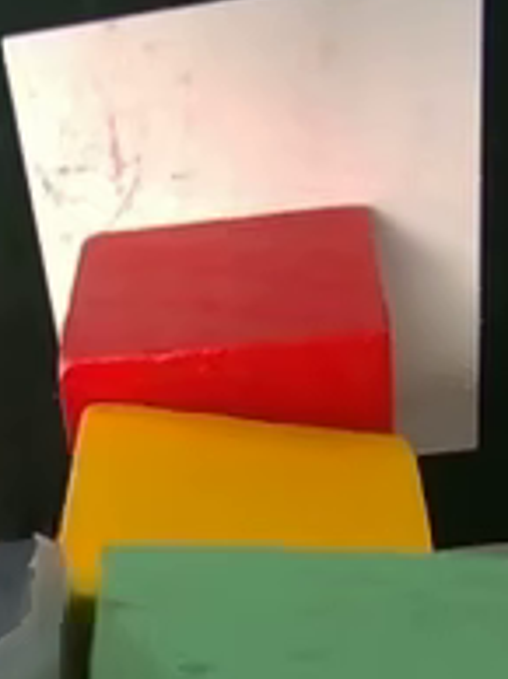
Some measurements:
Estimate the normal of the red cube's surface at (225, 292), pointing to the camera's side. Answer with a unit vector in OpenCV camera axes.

[-0.09, -0.88, -0.47]

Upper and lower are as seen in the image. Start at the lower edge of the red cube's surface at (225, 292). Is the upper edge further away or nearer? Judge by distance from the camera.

further away

